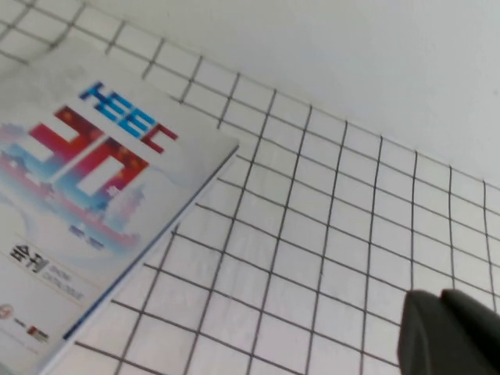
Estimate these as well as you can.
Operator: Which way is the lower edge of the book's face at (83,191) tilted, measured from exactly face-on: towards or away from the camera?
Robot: Towards
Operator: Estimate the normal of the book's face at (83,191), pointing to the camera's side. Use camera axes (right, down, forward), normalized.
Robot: x=0.34, y=-0.54, z=-0.77
